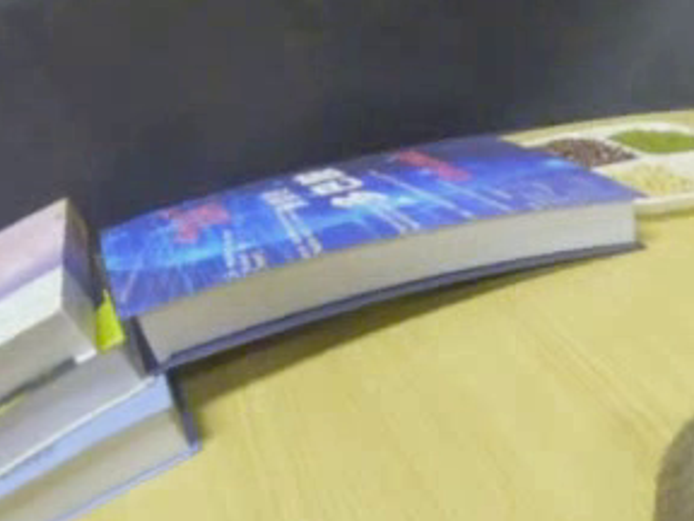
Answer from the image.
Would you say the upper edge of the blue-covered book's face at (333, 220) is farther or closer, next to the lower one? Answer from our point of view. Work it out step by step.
Normal (right, down, forward): x=-0.18, y=-0.90, z=-0.40
Result: farther

